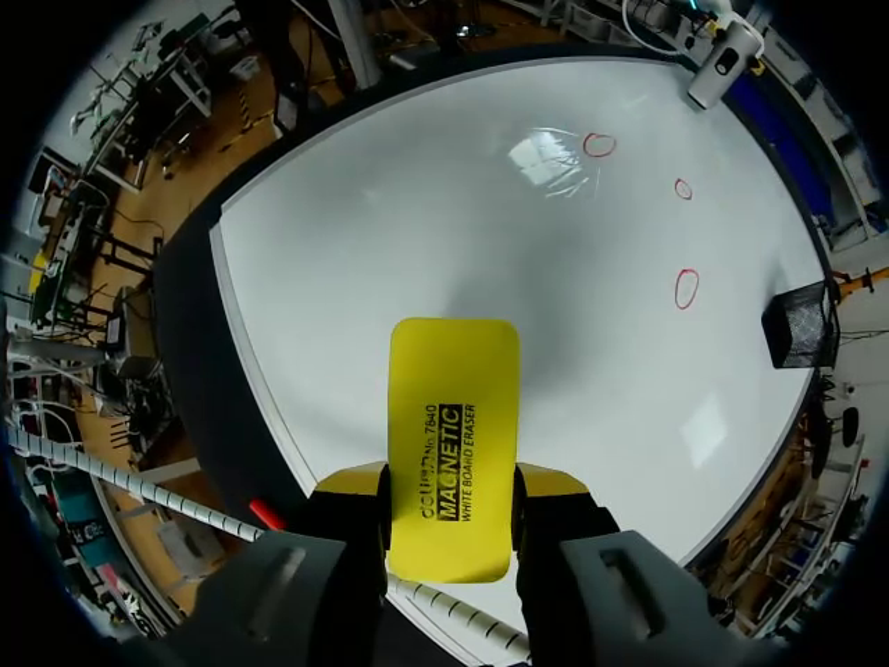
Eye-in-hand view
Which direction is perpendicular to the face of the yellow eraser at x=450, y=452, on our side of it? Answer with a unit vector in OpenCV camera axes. [-0.04, -0.19, -0.98]
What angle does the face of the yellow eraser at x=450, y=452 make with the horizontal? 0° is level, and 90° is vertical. 4°
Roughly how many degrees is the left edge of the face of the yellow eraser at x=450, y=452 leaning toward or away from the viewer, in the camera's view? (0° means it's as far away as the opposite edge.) away from the viewer by 1°
